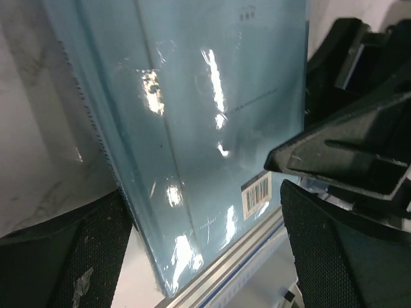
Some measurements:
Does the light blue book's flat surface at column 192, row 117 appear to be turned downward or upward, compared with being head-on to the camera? Down
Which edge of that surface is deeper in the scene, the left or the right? Right
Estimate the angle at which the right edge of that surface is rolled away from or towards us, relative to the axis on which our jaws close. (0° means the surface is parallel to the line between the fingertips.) Away by 41 degrees
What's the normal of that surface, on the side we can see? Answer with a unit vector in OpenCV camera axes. x=0.65, y=0.29, z=-0.71
